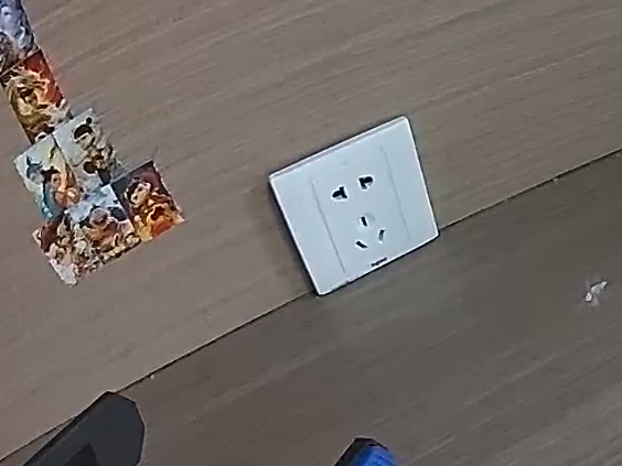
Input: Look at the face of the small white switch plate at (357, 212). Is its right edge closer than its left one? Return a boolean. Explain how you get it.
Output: Normal (right, down, forward): [0.23, 0.44, -0.87]
Result: False
